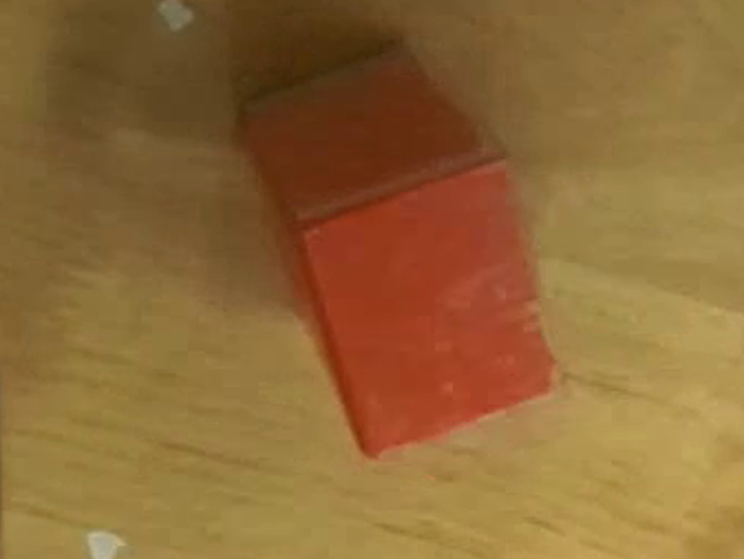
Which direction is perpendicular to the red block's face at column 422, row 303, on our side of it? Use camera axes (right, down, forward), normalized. [0.27, 0.41, -0.87]
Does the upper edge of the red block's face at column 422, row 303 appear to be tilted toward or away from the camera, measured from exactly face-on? Toward the camera
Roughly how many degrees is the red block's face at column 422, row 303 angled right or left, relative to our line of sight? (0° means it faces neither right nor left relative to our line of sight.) 19 degrees right
